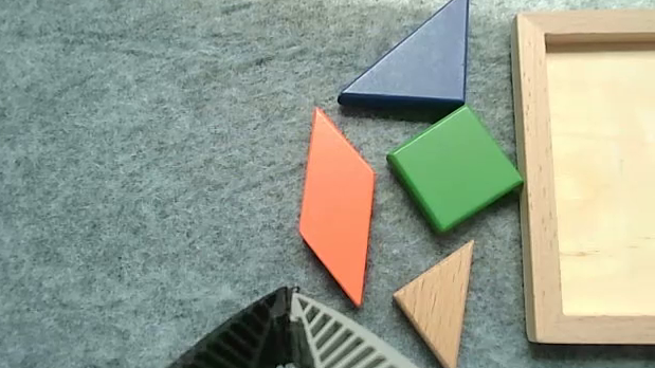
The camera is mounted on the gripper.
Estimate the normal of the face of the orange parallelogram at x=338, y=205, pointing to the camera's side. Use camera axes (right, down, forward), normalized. (-0.07, -0.25, -0.97)
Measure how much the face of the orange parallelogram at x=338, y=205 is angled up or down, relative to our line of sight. 12 degrees up
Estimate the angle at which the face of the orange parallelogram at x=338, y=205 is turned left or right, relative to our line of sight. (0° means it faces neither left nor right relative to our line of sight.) 3 degrees left
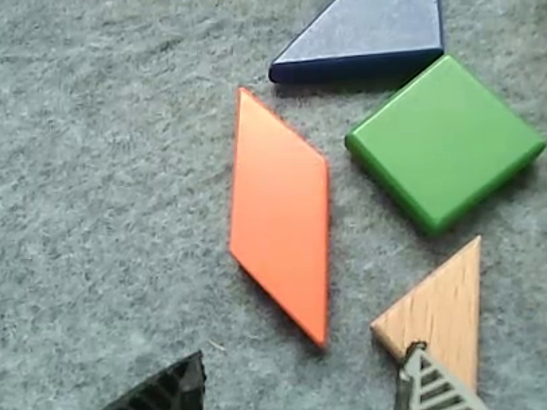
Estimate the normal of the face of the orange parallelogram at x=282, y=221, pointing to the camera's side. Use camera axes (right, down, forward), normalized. (-0.14, -0.33, -0.93)
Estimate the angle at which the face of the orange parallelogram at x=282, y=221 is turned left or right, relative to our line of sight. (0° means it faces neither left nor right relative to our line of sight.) 8 degrees left
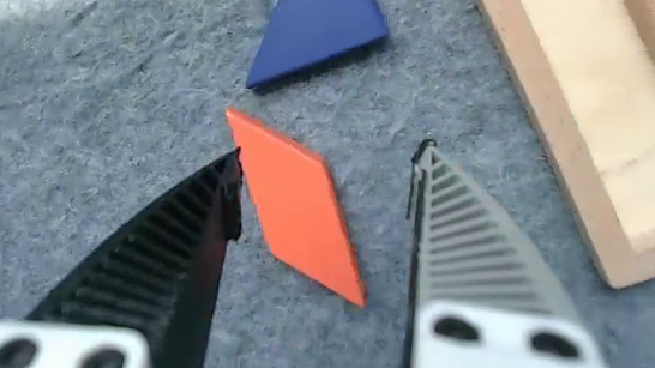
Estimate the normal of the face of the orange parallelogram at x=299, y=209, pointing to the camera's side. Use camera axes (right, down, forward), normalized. (-0.06, 0.31, -0.95)
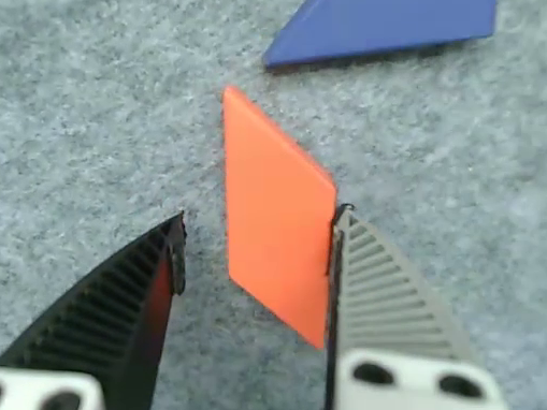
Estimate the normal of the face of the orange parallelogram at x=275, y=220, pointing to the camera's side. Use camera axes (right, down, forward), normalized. (0.04, 0.46, -0.89)
